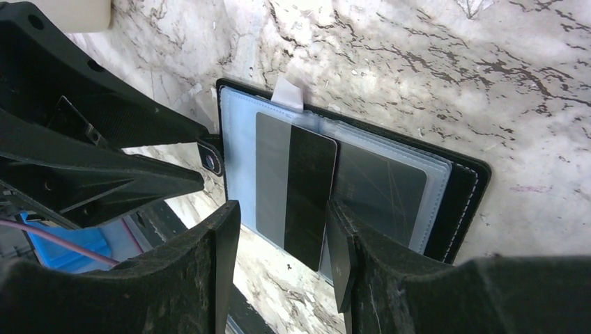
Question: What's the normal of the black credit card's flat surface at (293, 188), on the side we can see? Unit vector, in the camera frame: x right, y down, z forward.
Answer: (-0.65, 0.31, -0.69)

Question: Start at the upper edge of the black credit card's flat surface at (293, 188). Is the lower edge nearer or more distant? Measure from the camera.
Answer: more distant

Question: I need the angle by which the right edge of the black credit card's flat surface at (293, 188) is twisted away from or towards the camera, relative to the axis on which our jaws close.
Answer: 41 degrees towards

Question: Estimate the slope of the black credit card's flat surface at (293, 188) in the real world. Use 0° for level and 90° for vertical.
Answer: 2 degrees

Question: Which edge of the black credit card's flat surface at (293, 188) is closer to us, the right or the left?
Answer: right

